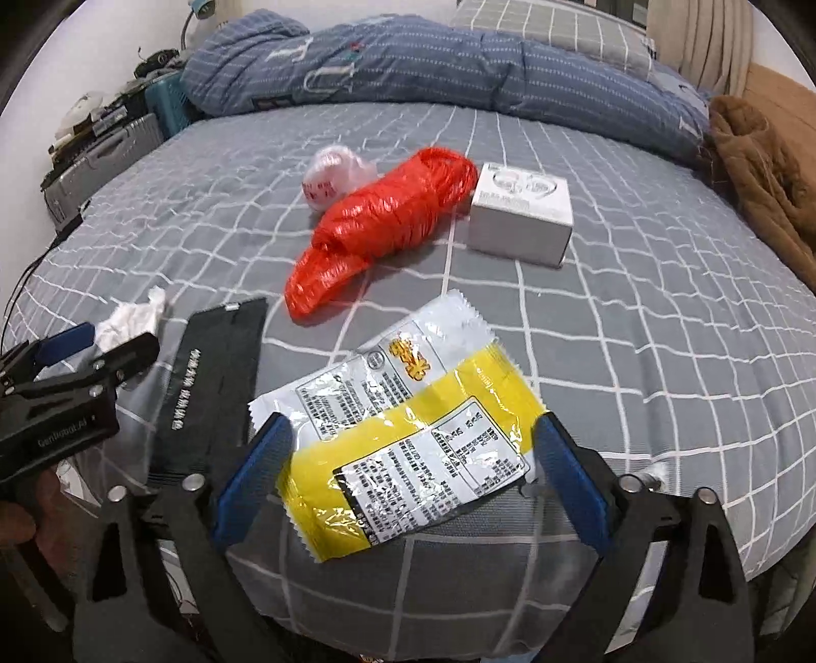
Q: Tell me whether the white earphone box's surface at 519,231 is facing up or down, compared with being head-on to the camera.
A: down
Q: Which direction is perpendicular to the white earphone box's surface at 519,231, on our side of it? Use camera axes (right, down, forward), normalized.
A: [-0.30, 0.74, -0.60]
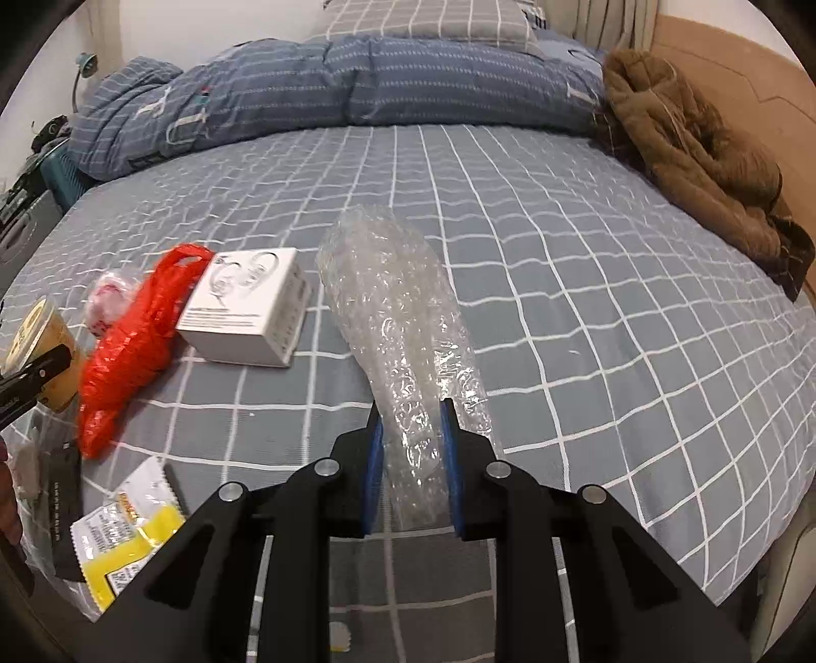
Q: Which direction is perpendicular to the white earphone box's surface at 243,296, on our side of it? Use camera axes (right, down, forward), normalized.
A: [-0.02, -0.55, -0.83]
